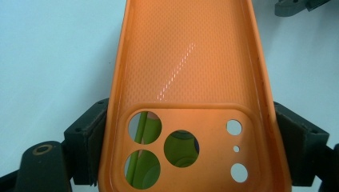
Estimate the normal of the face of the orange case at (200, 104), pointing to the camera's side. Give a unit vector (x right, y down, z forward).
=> [-0.02, -0.38, -0.92]
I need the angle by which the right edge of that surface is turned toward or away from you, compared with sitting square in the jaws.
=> Toward by 1 deg.
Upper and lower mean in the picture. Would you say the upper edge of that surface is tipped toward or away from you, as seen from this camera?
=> Away.
